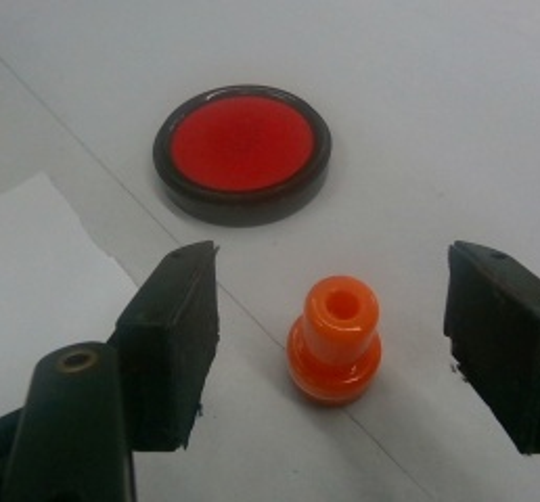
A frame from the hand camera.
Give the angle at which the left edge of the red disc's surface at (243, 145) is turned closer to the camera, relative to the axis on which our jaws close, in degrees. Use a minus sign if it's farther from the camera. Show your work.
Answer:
Normal (right, down, forward): (-0.05, -0.57, -0.82)
Line between the fingertips: (1.00, 0.01, -0.04)
Result: -1
